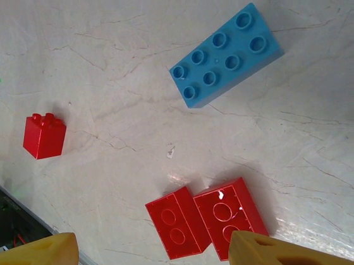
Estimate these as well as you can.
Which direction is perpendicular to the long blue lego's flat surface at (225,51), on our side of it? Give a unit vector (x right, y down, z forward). x=-0.49, y=0.10, z=-0.87
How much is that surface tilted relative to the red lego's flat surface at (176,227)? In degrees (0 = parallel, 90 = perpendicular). 2°
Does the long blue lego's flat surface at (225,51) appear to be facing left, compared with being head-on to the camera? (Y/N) Y
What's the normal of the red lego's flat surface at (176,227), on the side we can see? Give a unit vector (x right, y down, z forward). x=-0.47, y=0.07, z=-0.88
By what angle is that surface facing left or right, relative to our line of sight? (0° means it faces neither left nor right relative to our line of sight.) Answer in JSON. {"direction": "left", "degrees": 31}
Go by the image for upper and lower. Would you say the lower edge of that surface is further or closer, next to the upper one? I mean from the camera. further
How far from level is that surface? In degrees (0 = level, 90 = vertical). 2°
